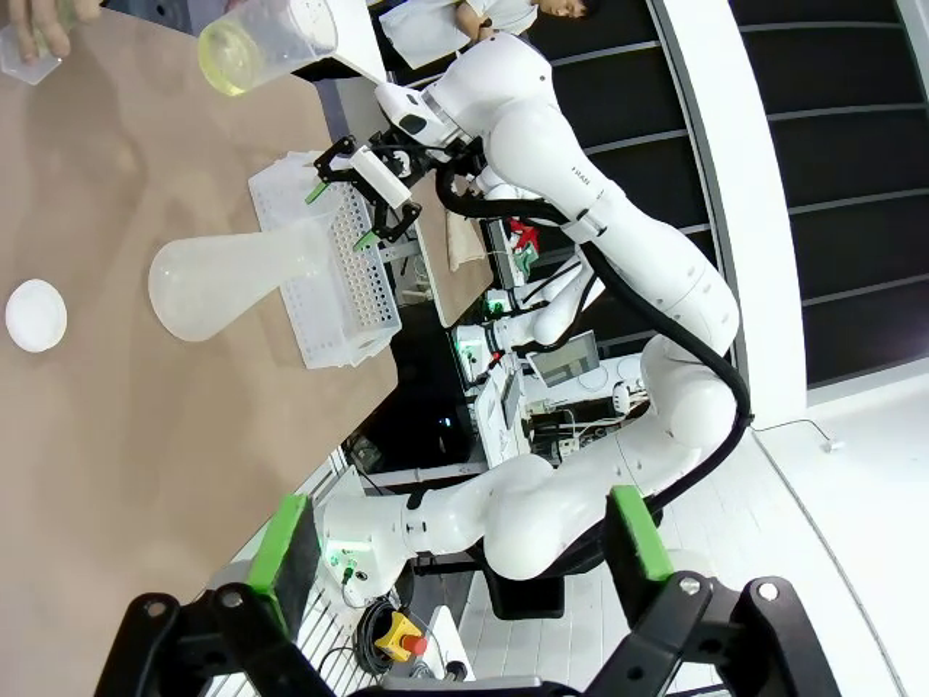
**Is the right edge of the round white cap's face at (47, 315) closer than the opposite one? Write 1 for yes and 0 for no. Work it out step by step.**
Normal (right, down, forward): [0.95, -0.17, -0.25]
Result: 0

